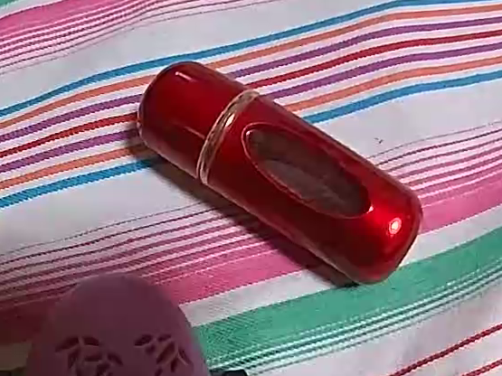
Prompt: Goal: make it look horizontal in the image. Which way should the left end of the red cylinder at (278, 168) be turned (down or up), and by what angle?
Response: Turn it down by 32 deg

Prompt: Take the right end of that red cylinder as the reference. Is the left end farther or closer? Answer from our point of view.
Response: Farther

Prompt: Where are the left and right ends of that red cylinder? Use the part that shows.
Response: (147, 89) and (406, 253)

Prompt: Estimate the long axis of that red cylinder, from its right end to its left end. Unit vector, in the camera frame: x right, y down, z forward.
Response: (-0.83, -0.53, 0.20)

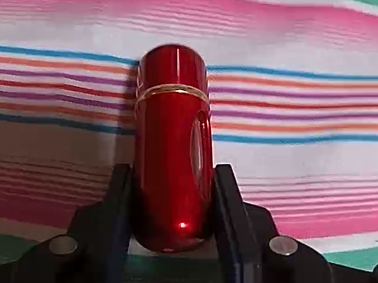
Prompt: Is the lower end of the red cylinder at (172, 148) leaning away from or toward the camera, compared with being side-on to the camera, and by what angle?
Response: Toward by 20 deg

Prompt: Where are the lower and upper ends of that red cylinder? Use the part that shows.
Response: (171, 251) and (174, 44)

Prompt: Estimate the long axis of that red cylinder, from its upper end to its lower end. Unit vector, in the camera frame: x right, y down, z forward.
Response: (0.01, 0.95, -0.33)

